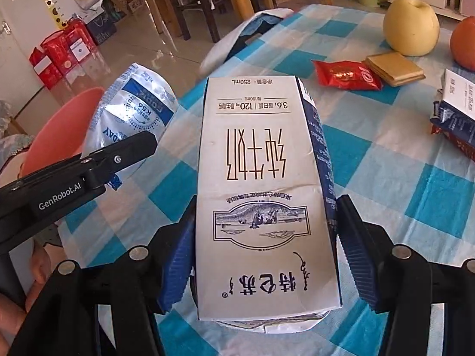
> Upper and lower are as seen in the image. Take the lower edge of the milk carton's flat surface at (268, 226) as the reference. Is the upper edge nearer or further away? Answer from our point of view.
Further away
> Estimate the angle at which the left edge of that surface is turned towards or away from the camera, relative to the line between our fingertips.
1° towards the camera
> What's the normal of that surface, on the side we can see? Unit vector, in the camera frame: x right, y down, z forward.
x=-0.10, y=-0.44, z=-0.89
